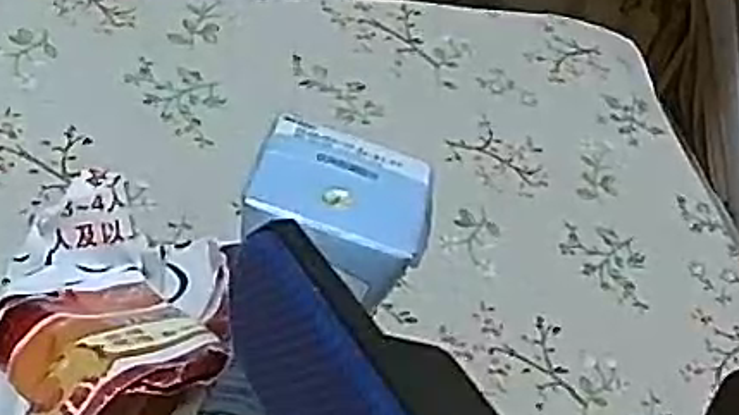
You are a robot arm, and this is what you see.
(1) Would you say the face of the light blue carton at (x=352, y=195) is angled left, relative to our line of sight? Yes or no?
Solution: no
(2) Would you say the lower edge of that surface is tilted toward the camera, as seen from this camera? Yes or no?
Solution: yes
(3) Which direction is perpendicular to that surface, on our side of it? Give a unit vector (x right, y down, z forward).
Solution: [0.31, -0.69, -0.66]
